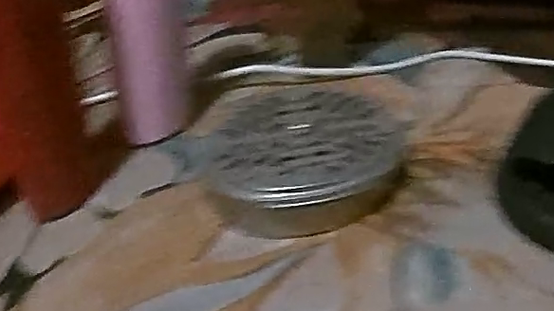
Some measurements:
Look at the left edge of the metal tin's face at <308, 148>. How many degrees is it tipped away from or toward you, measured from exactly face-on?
3 degrees away from me
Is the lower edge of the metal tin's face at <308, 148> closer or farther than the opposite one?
Closer
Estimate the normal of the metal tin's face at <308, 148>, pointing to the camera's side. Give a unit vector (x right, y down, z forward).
[-0.07, -0.82, -0.57]
